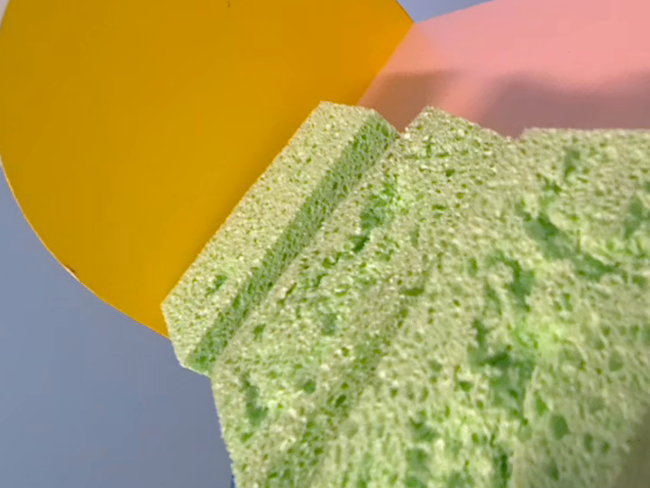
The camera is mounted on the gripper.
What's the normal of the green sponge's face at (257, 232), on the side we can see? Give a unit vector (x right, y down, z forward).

(-0.72, -0.56, -0.40)

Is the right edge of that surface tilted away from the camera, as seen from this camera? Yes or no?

No

